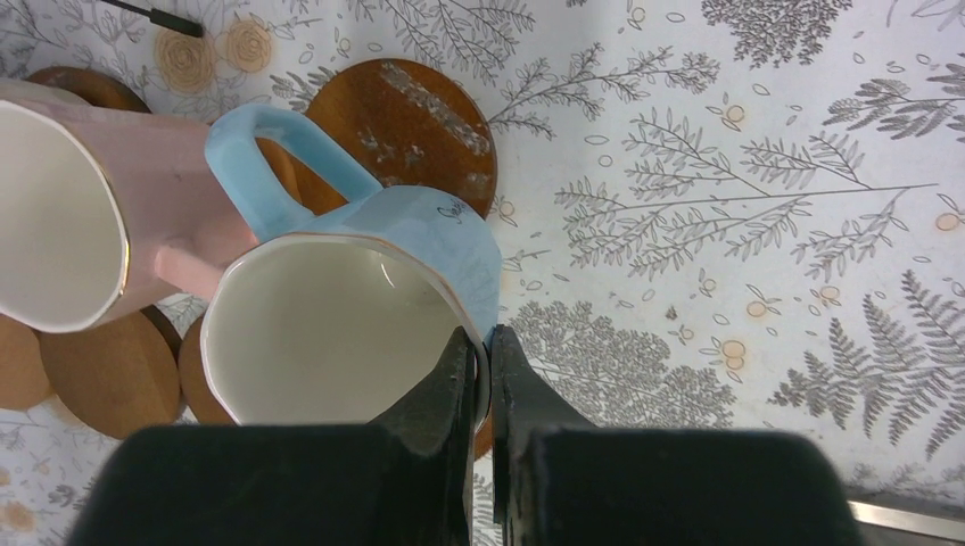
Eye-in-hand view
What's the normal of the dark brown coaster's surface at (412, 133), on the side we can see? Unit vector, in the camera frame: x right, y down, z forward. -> (-0.20, 0.23, -0.95)
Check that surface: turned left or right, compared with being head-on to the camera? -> left
